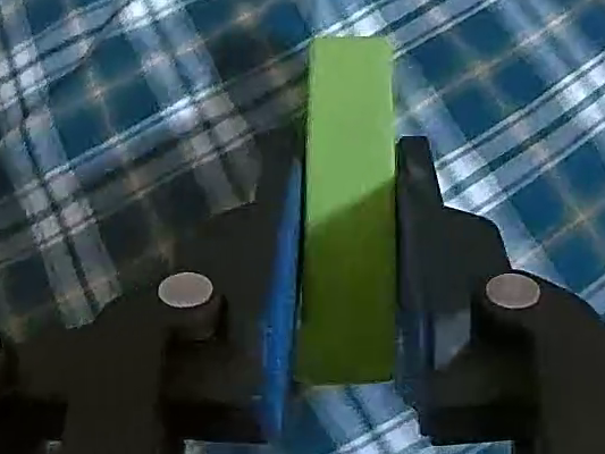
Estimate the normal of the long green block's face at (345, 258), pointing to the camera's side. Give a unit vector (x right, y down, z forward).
(-0.10, -0.12, -0.99)

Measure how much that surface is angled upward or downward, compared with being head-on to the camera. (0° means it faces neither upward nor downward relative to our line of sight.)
up by 4 deg

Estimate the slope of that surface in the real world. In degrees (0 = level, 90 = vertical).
7 deg

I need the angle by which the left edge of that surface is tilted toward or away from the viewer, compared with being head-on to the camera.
away by 2 deg

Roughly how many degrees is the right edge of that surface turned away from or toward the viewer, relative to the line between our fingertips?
toward by 3 deg

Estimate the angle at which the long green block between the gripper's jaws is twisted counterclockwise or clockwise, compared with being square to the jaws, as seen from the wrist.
CW by 3 deg

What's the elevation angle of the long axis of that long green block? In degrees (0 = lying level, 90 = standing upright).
6 deg

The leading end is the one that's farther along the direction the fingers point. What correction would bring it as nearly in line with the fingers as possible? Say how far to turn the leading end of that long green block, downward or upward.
turn it down by 46 deg

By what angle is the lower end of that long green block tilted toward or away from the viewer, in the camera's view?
toward by 10 deg

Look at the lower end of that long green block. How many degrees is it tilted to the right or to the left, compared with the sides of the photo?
left by 2 deg

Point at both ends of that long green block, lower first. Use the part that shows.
(344, 385) and (355, 36)

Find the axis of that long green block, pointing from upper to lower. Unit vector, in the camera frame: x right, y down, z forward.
(-0.05, 0.99, -0.14)

